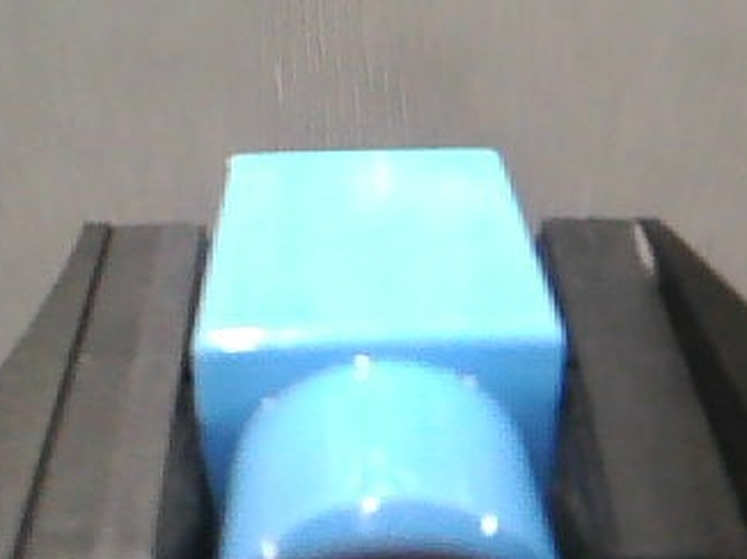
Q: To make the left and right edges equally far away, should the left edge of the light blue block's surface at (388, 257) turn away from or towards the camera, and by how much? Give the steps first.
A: Normal (right, down, forward): [0.03, -0.78, -0.63]
Result: Turn it away from the camera by 4°
